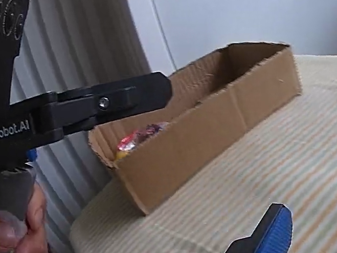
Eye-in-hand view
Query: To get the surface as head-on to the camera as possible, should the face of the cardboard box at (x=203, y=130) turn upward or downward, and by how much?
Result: turn it up by 17 deg
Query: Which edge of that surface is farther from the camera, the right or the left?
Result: right
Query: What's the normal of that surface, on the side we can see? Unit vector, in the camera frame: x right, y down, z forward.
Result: [0.40, 0.25, -0.88]
